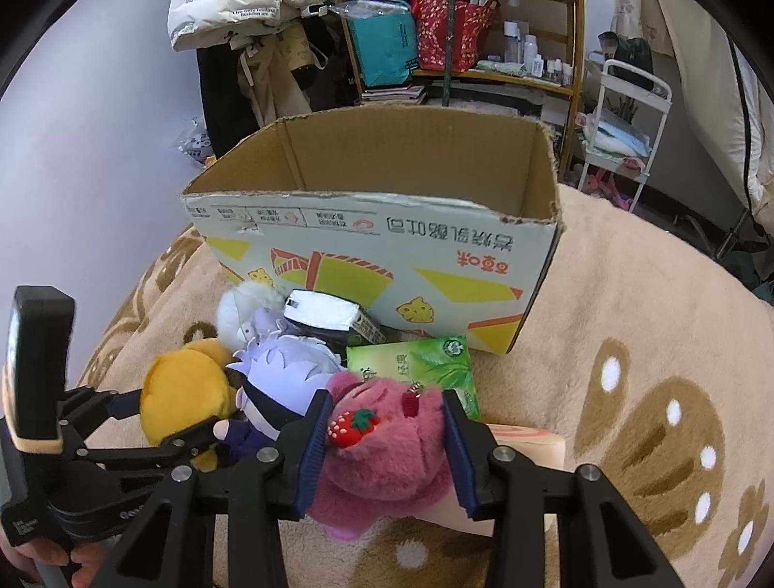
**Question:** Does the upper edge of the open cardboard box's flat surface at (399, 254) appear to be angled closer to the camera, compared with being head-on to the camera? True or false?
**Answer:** true

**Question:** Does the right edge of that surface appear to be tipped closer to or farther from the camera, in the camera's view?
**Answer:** closer to the camera

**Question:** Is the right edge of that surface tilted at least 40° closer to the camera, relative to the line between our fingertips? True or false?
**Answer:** false

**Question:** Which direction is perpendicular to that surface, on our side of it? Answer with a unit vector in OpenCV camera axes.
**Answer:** (-0.34, 0.77, -0.54)

